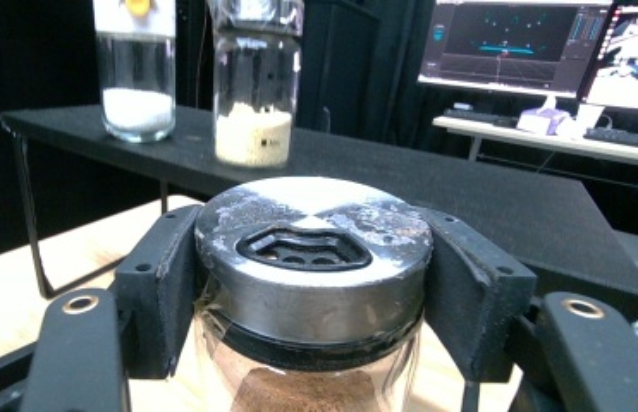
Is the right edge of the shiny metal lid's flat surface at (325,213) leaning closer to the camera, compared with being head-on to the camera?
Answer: No.
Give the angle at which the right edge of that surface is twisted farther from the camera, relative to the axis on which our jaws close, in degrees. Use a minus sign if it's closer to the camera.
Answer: 1
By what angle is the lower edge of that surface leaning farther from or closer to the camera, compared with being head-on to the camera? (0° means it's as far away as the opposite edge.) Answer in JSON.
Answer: {"direction": "closer", "degrees": 62}
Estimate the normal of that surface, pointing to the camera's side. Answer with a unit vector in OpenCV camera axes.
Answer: (0.08, -0.89, -0.45)
